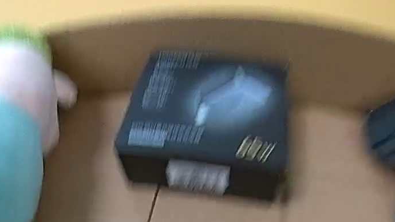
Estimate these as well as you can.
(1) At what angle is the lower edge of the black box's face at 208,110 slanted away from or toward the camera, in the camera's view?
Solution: Toward the camera by 43°.
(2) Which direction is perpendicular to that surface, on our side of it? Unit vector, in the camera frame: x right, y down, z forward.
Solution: [-0.03, -0.68, -0.73]
